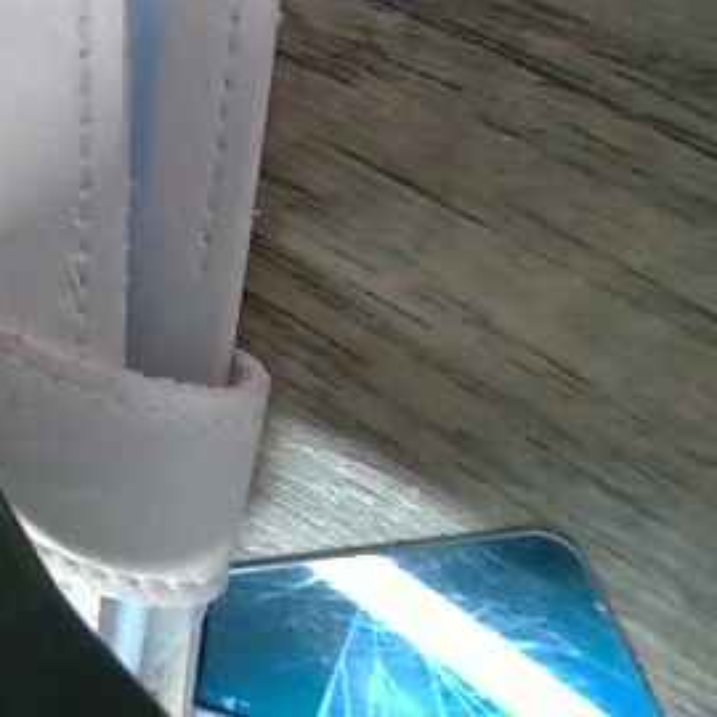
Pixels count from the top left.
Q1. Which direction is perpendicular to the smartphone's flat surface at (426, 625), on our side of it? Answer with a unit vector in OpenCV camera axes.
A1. x=-0.17, y=0.35, z=-0.92

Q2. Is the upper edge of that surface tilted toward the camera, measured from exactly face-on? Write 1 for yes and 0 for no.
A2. 1

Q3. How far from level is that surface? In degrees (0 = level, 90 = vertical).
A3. 2°

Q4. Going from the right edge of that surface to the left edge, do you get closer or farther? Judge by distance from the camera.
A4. farther

